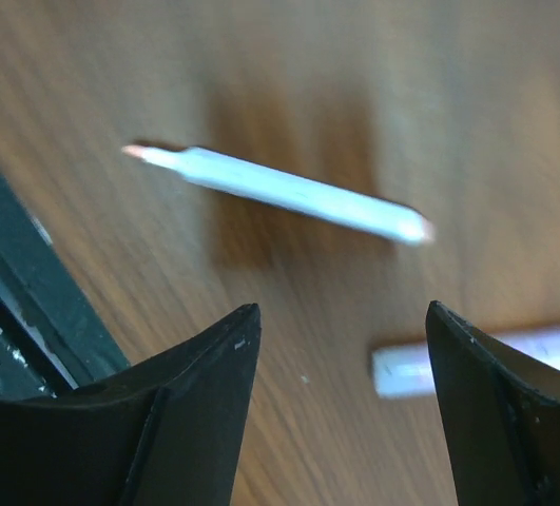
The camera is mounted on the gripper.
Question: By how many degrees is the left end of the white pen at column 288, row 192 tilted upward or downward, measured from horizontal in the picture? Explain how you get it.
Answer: Ends: left column 123, row 145; right column 435, row 233
Result: 16 degrees up

